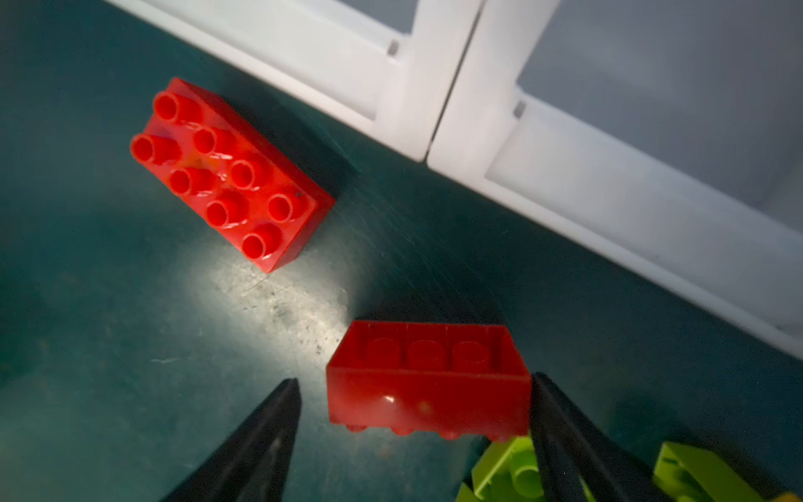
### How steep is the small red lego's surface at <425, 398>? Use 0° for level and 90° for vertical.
2°

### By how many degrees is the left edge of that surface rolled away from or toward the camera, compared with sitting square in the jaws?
4° away from the camera

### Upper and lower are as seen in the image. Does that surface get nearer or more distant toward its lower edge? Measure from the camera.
more distant

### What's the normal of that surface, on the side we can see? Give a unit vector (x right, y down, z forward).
x=-0.08, y=0.20, z=-0.98

